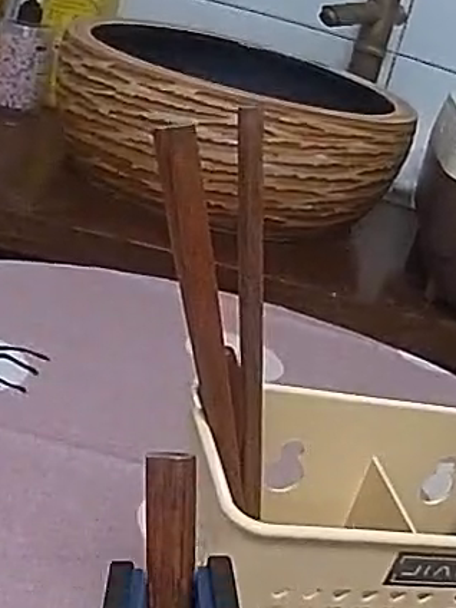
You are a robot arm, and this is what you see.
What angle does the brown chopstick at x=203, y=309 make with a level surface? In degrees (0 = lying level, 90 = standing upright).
66°
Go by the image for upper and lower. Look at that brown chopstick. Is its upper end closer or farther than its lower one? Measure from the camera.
closer
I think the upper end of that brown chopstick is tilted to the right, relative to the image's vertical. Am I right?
no
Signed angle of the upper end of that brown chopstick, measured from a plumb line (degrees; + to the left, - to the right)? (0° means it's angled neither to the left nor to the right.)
24
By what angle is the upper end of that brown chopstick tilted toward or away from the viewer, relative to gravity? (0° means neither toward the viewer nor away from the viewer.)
1° away from the viewer
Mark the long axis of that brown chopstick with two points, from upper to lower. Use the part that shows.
x=170, y=125 and x=235, y=494
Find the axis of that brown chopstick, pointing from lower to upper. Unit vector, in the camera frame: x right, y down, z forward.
x=-0.15, y=-0.92, z=-0.36
